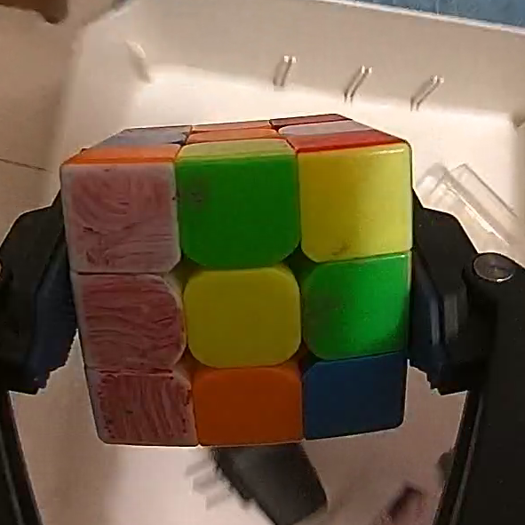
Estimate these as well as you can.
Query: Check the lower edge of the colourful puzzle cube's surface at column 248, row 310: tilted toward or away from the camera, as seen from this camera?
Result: Away from the camera
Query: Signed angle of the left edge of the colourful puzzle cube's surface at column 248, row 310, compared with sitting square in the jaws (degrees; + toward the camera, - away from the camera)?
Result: 0
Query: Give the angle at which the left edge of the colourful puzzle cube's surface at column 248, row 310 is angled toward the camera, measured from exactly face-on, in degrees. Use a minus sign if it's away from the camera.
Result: 3
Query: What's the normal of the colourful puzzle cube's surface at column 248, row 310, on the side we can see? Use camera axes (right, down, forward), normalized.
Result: x=0.07, y=0.28, z=-0.96
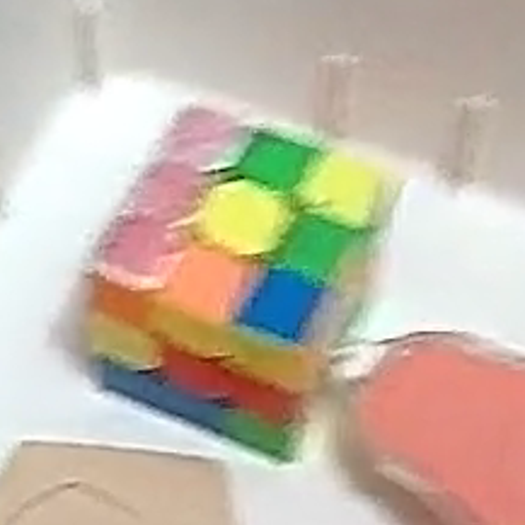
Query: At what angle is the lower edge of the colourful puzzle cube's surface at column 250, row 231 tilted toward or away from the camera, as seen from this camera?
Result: 34° toward the camera
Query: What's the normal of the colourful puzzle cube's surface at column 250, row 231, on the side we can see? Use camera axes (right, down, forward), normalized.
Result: x=0.04, y=-0.55, z=-0.84
